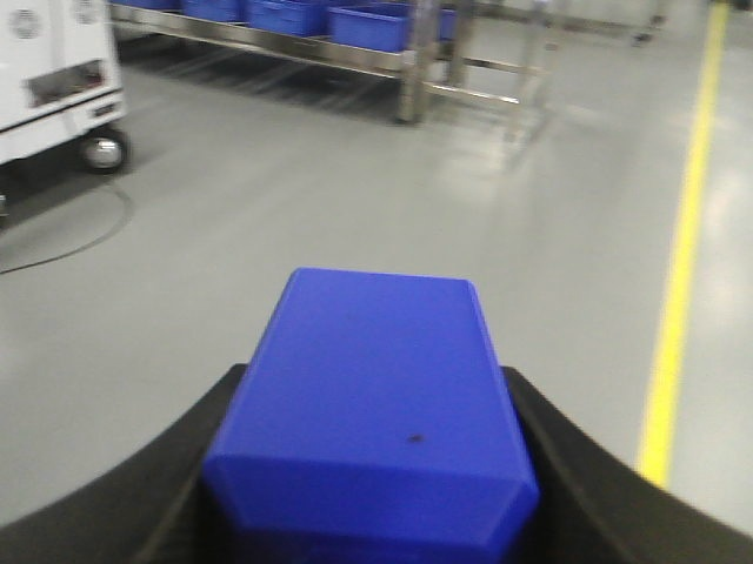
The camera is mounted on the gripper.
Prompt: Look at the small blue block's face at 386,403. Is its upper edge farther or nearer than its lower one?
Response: Farther

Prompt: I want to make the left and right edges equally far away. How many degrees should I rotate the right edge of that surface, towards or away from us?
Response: Turn it 4° towards us

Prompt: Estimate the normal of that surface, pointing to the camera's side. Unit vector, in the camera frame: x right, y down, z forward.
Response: [0.03, -0.90, -0.43]

